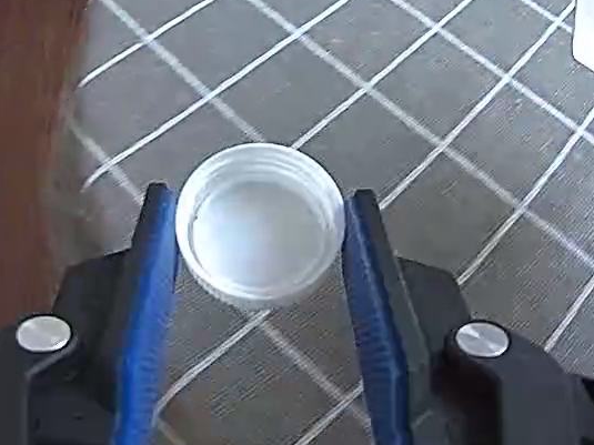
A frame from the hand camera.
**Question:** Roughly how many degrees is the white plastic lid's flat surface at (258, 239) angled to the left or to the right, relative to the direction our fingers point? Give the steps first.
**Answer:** Normal (right, down, forward): x=0.02, y=-0.19, z=-0.98
Fingers: x=-0.06, y=-0.51, z=0.85
Result: Left by 4 deg.

